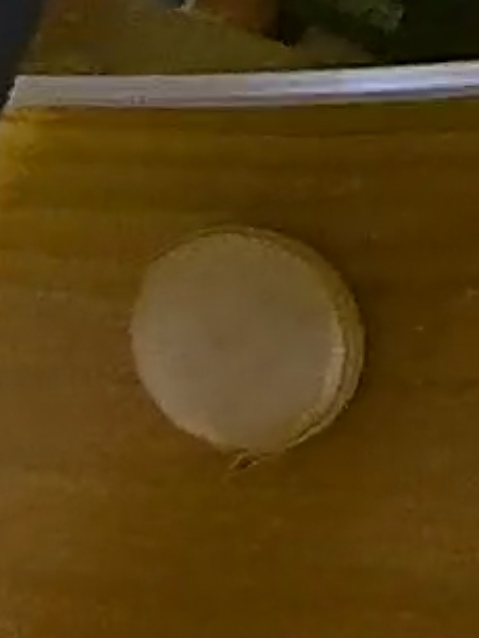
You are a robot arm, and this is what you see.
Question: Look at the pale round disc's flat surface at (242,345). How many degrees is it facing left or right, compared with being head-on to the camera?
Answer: 27 degrees left

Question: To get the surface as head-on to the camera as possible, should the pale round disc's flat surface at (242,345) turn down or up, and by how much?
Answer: turn it 6 degrees up

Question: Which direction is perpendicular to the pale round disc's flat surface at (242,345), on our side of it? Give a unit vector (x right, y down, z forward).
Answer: x=-0.45, y=0.08, z=-0.89

